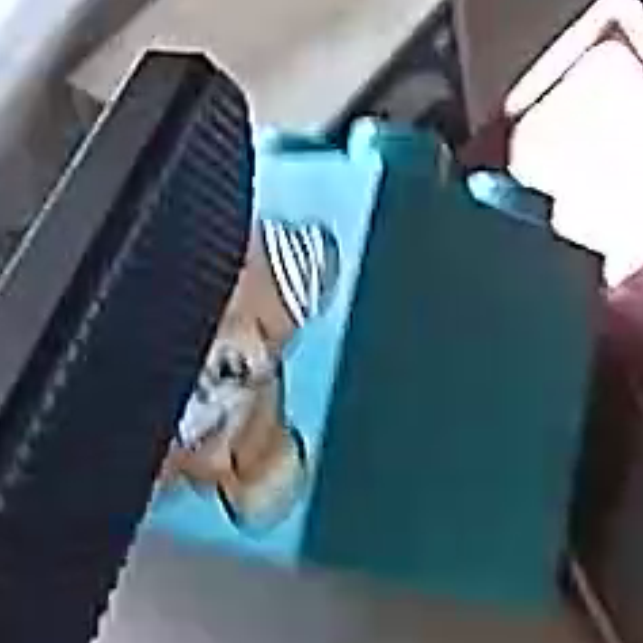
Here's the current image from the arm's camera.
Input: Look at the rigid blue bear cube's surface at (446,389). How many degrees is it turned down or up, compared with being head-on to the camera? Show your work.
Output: Normal (right, down, forward): (0.56, 0.08, -0.82)
Result: 7 degrees down
